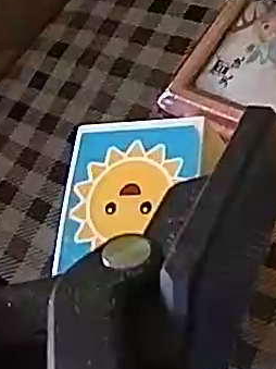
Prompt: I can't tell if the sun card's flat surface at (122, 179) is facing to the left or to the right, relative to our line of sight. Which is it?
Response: To the left.

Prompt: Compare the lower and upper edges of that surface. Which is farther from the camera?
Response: The upper edge.

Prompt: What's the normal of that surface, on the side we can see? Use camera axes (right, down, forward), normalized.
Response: (-0.44, -0.44, -0.78)

